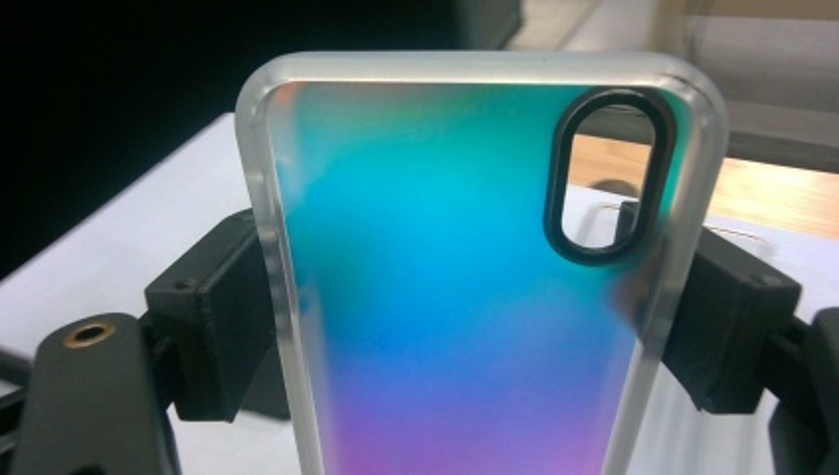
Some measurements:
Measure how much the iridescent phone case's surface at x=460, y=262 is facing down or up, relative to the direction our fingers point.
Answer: 6 degrees down
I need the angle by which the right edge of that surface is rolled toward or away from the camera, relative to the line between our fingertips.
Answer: 3 degrees toward the camera
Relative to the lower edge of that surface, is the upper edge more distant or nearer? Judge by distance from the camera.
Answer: nearer
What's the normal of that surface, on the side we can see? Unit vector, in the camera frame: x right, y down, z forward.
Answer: (-0.05, 0.40, -0.91)
